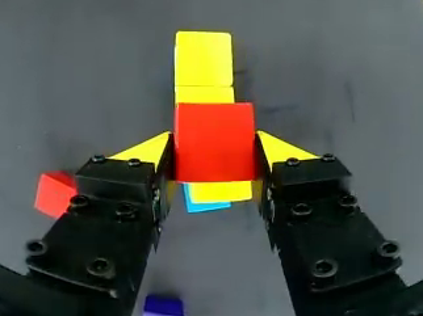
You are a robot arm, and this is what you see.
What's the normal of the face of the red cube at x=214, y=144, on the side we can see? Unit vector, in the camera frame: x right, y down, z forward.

[0.07, 0.02, -1.00]

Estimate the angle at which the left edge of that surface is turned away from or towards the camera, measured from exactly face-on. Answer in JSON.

{"direction": "towards", "degrees": 5}

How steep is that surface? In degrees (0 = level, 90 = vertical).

2°.

